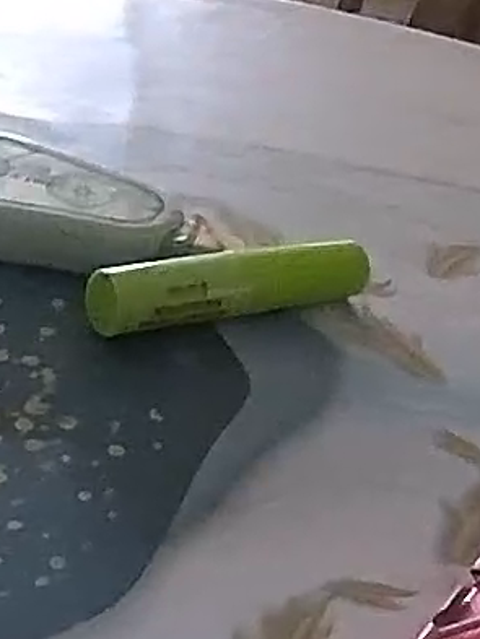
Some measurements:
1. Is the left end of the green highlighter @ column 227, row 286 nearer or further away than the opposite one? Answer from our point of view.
nearer
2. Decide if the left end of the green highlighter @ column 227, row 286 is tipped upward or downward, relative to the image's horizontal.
downward
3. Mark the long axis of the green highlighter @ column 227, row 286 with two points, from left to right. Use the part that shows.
column 84, row 309 and column 371, row 266
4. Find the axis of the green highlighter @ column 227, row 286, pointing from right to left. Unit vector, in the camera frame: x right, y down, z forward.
(-0.81, 0.13, -0.58)
